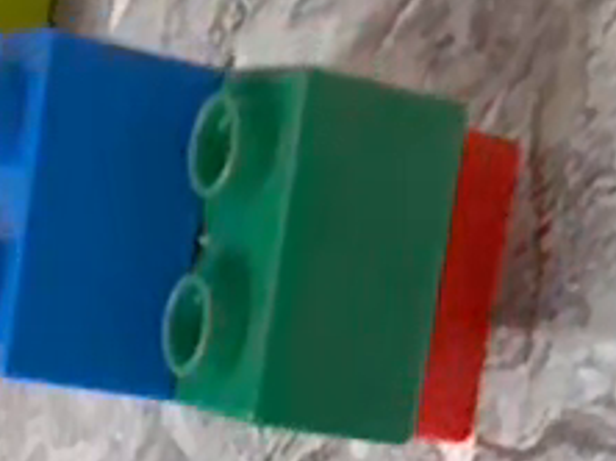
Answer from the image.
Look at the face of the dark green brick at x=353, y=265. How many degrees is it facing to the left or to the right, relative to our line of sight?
Right by 37°
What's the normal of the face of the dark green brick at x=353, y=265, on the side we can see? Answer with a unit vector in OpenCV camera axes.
[0.58, 0.11, -0.80]
